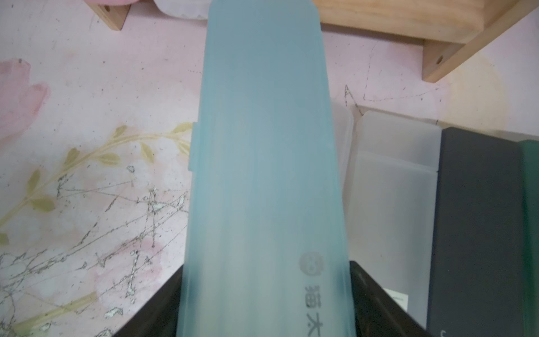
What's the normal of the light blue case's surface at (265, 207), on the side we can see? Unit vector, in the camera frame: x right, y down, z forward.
[0.03, -0.29, -0.96]
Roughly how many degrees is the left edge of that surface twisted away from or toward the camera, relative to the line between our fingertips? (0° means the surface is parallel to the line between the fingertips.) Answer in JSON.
{"direction": "toward", "degrees": 1}
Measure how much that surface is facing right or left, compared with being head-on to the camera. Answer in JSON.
{"direction": "right", "degrees": 1}
